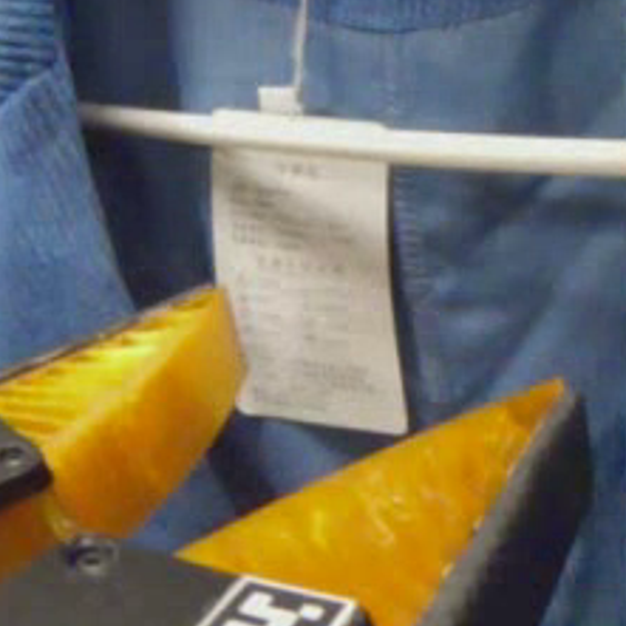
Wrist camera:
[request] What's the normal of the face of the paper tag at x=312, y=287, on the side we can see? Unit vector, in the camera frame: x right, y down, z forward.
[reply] [-0.45, 0.34, -0.82]
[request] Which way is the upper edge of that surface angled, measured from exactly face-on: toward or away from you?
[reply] Toward me.
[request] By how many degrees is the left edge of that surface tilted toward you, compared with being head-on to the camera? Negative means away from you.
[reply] -29
